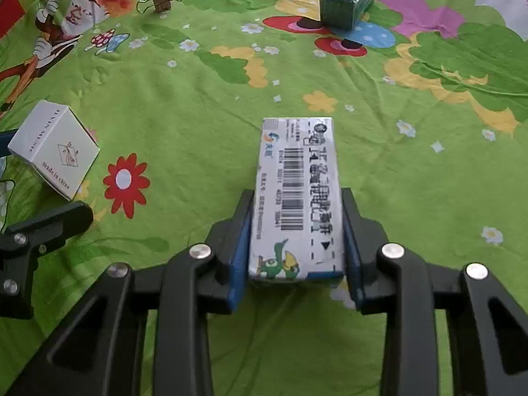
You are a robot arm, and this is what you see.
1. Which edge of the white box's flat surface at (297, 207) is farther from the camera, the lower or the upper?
upper
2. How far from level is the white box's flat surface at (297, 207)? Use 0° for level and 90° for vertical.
3 degrees
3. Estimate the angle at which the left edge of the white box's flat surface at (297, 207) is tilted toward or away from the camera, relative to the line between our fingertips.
2 degrees away
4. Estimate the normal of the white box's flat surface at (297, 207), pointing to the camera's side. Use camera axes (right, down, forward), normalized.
x=-0.13, y=-0.48, z=-0.87
